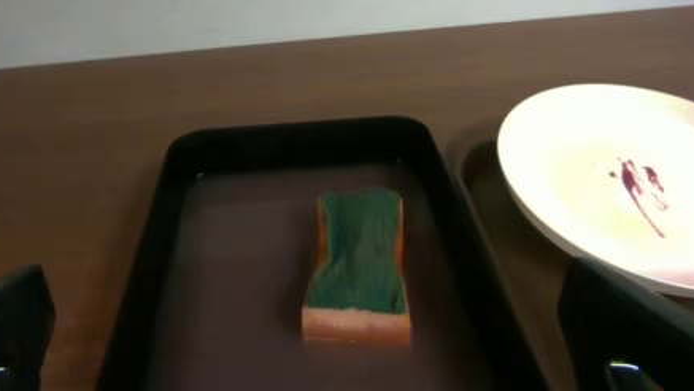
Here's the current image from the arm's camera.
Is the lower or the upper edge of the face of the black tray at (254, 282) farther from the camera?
the upper edge
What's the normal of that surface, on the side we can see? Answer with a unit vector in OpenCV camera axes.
(-0.01, -0.76, -0.65)
